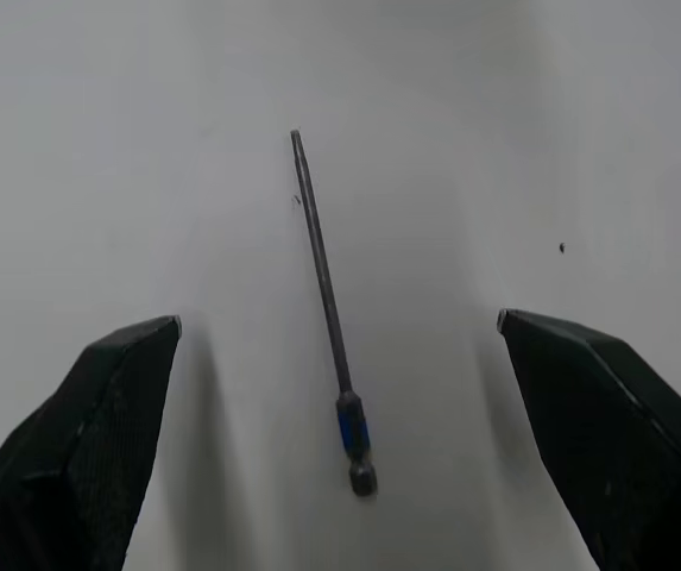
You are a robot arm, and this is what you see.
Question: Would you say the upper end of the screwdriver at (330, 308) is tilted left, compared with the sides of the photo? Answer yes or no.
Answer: yes

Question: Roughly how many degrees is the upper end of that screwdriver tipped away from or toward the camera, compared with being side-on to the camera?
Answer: 8 deg away from the camera

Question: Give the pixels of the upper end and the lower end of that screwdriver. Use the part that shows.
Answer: (295, 130) and (367, 496)

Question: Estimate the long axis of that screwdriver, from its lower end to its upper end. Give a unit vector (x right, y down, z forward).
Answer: x=-0.20, y=-0.97, z=0.16

